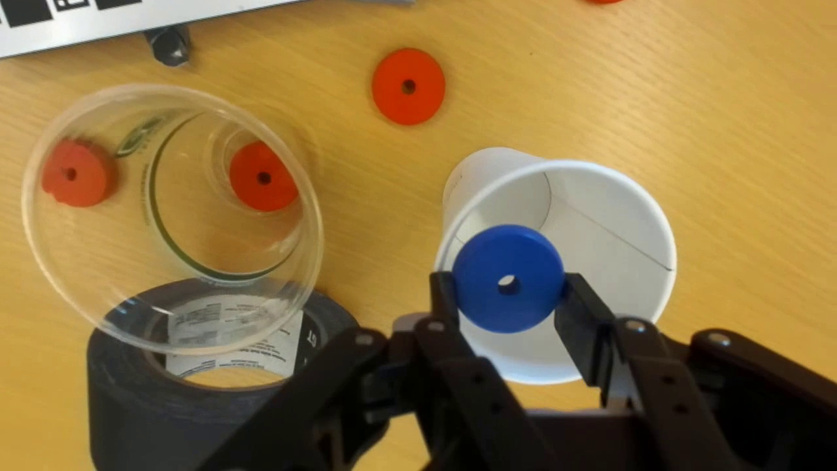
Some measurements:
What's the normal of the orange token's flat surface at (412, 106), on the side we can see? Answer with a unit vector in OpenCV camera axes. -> x=0.05, y=0.34, z=-0.94
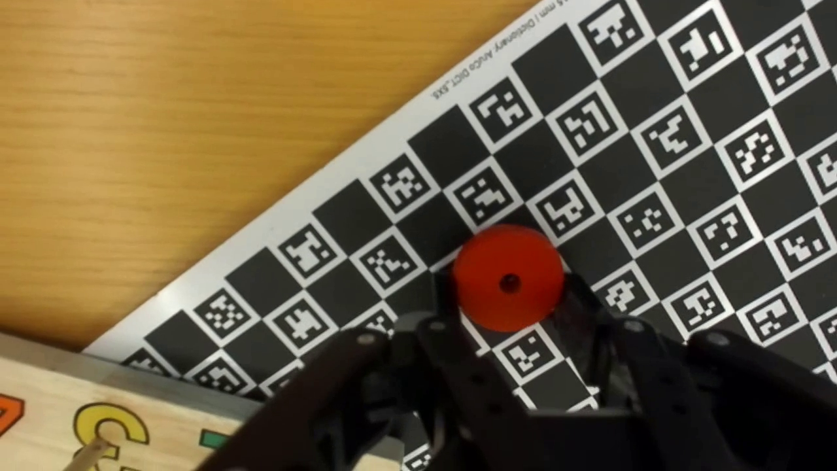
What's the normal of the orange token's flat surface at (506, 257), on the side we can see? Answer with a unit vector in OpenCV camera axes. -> x=-0.04, y=0.27, z=-0.96
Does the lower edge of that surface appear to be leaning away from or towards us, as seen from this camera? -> away
